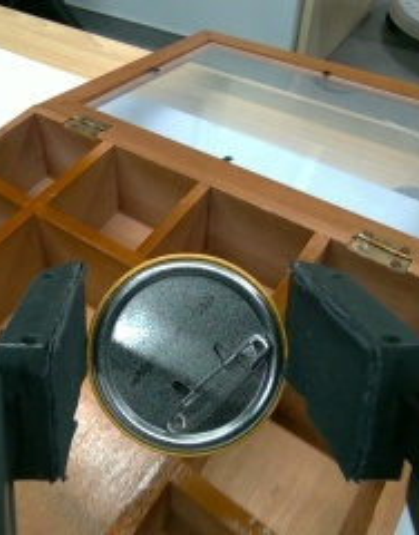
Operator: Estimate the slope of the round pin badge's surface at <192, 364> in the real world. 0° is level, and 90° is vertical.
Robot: 26 degrees.
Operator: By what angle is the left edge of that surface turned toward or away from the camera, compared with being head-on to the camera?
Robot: 0 degrees.
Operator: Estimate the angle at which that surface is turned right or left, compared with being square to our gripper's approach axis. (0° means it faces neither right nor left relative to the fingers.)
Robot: Left by 7 degrees.
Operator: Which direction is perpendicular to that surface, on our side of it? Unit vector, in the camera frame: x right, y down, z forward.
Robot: x=0.03, y=-0.21, z=-0.98
